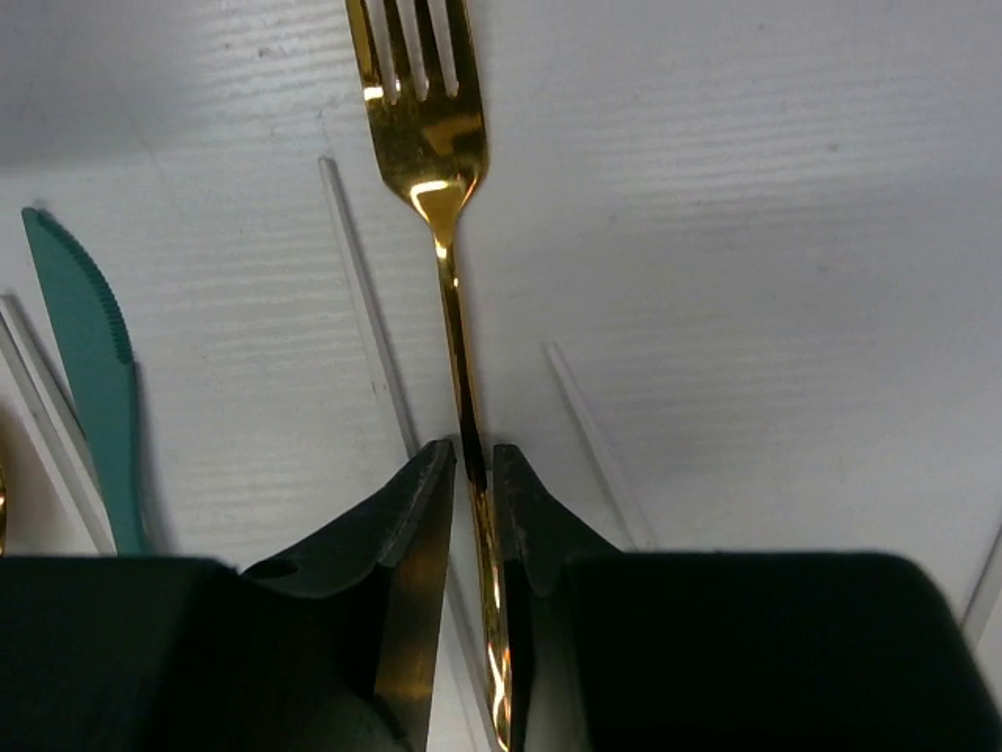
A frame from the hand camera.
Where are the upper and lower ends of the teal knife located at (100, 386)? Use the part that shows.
(58, 207) and (140, 555)

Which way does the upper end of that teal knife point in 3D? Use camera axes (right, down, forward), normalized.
(-0.02, -0.96, -0.29)

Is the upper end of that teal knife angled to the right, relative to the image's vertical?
No

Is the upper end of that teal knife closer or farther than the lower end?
Closer

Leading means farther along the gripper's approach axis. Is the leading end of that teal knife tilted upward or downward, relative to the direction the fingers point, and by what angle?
57° upward

